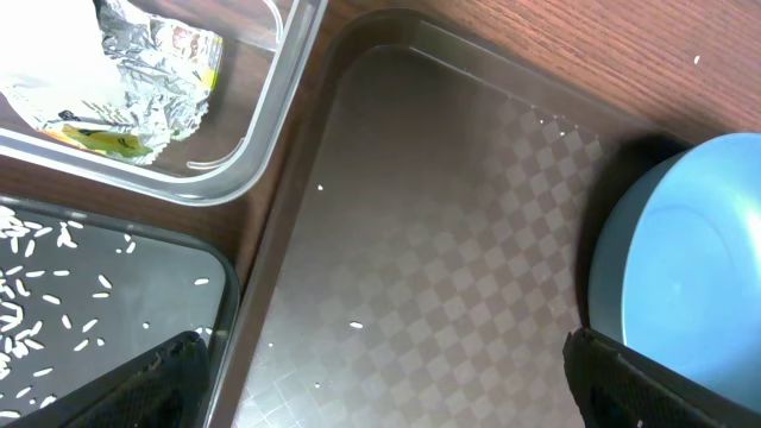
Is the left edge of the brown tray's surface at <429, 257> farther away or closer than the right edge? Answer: closer
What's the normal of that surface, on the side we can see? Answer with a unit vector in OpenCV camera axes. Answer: x=0.27, y=-0.02, z=-0.96
